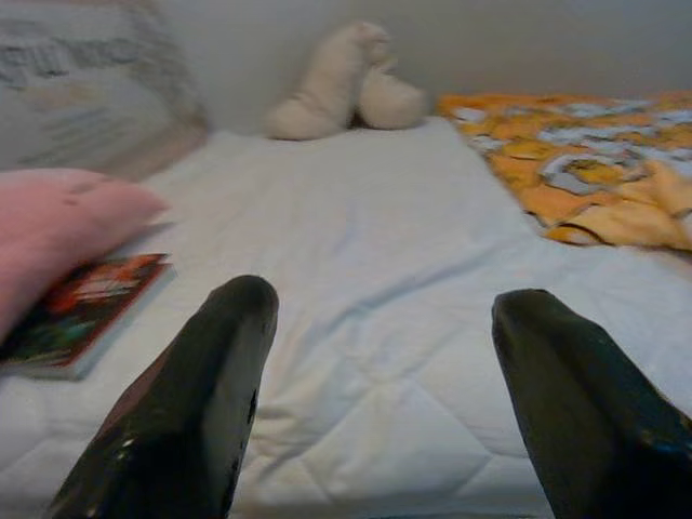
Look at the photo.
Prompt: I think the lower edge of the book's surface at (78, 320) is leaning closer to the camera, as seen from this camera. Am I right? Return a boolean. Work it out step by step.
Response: Normal (right, down, forward): (-0.07, -0.87, -0.49)
Result: true

